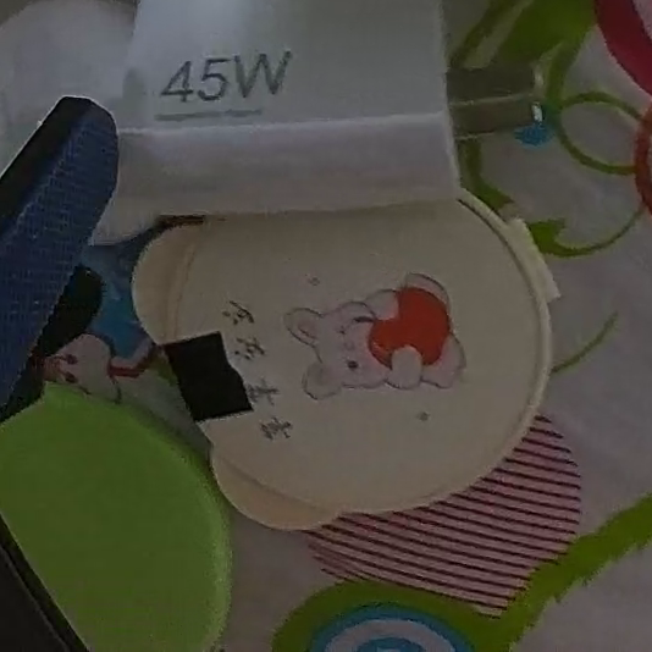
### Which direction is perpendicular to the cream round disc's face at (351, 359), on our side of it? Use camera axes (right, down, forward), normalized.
[-0.21, 0.17, -0.96]

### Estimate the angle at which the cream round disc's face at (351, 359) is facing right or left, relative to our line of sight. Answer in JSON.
{"direction": "left", "degrees": 10}

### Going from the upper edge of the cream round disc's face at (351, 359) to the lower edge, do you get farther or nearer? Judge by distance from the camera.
farther

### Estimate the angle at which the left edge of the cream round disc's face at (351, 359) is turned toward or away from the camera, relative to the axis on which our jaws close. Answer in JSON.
{"direction": "away", "degrees": 6}

